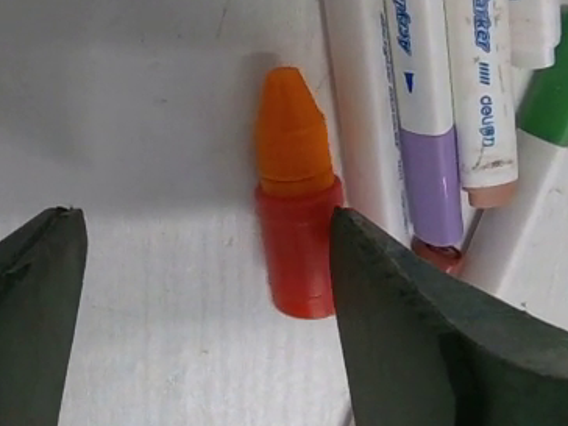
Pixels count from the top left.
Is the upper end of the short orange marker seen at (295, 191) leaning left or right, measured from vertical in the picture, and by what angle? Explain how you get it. Ends: upper (290, 67); lower (299, 318)
Result: Left by 2 deg.
